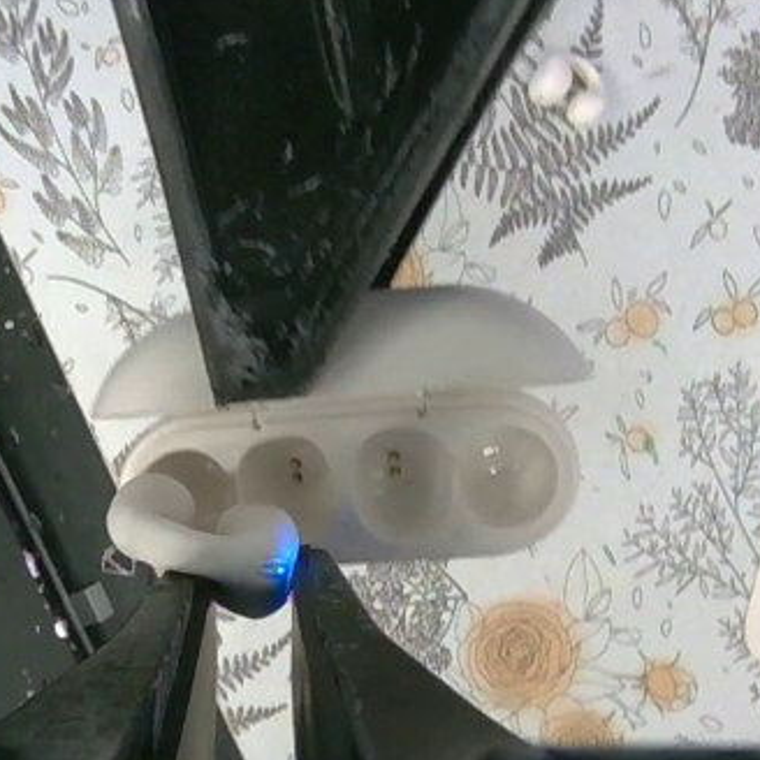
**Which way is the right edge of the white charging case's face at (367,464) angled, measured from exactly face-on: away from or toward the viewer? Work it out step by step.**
Normal (right, down, forward): [0.18, 0.19, -0.96]
Result: away from the viewer

